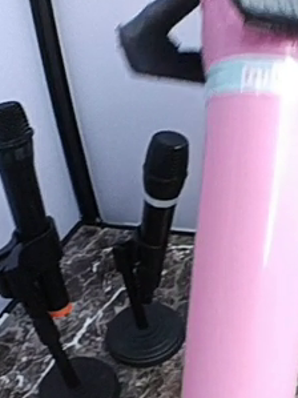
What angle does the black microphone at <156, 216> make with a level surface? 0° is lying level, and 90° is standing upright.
72 degrees.

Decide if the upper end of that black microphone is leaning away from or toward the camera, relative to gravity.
Toward the camera.

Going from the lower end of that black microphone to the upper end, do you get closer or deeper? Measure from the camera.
Closer.

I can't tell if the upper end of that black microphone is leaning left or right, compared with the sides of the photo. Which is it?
Right.

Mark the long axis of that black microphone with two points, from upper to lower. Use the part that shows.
<171, 131> and <143, 302>

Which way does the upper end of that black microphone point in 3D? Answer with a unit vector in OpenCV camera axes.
[0.11, -0.79, -0.61]

